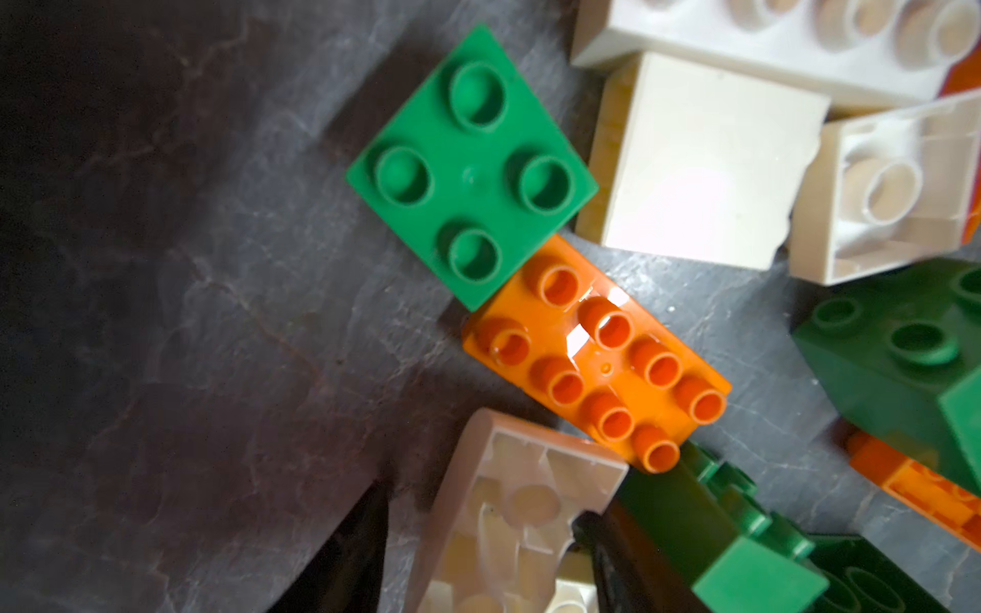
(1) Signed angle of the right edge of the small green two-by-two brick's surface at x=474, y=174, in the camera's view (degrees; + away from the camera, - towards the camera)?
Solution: 3
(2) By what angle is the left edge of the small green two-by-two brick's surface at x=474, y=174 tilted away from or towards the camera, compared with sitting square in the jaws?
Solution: towards the camera by 5°
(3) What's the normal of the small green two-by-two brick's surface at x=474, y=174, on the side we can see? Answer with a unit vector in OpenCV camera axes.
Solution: x=0.09, y=0.31, z=-0.95
